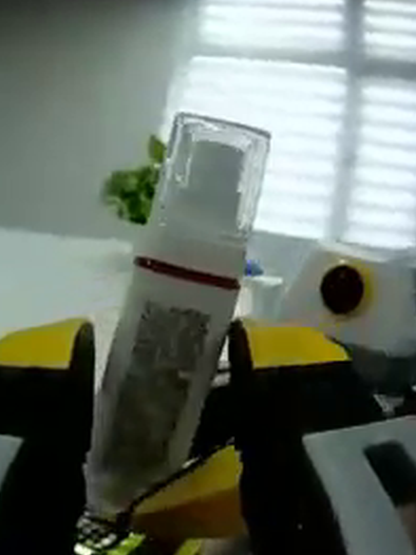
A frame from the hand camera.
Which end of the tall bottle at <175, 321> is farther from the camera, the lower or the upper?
Lower.
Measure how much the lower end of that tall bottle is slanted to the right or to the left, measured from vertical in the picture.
Left by 14°.
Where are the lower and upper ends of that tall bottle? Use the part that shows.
<121, 516> and <220, 119>
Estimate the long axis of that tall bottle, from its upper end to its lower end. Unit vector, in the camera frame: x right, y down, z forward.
[-0.22, 0.96, 0.15]
